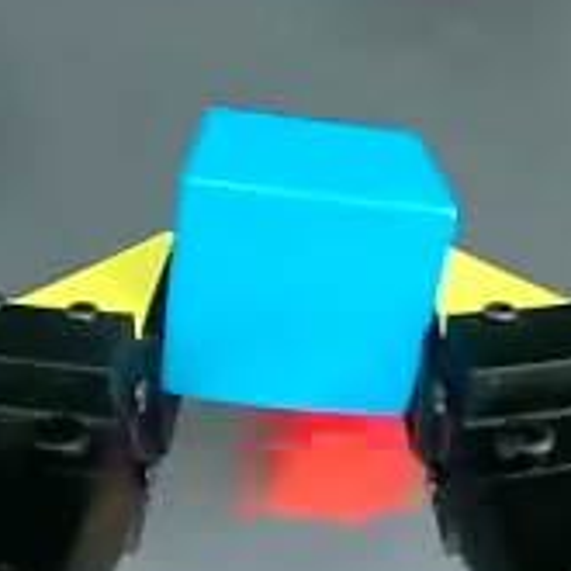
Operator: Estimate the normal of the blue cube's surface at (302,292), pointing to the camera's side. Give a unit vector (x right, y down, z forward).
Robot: [-0.03, 0.43, -0.90]
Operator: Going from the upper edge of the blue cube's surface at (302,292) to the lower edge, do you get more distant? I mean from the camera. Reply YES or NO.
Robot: YES
